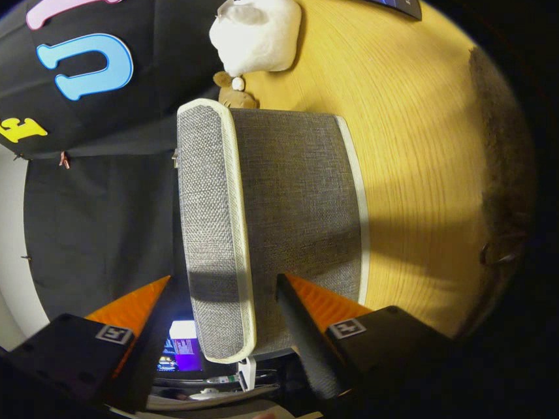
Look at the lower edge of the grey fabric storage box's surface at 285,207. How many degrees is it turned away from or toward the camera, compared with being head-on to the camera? toward the camera by 4°
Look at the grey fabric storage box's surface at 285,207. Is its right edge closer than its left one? no
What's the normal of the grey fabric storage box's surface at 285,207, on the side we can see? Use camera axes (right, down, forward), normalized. [0.50, -0.06, -0.86]
